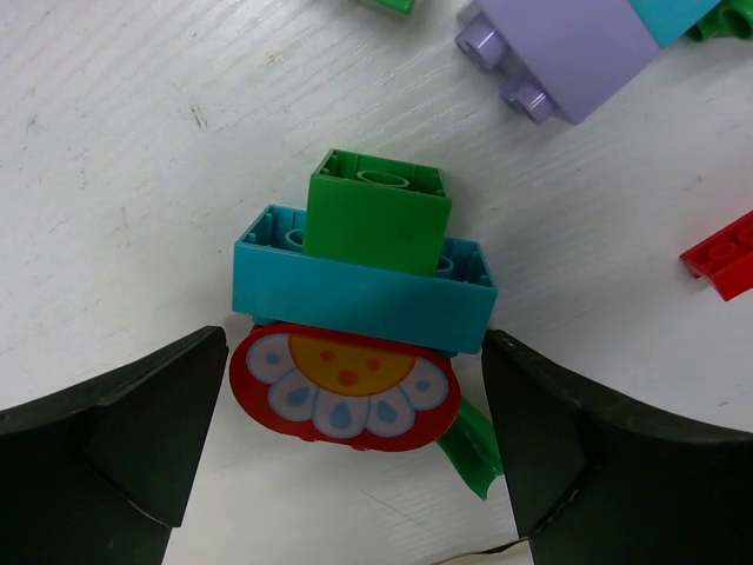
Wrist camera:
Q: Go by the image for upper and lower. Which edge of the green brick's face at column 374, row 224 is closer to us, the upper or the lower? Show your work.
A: Normal (right, down, forward): [-0.04, 0.43, -0.90]
Result: the upper edge
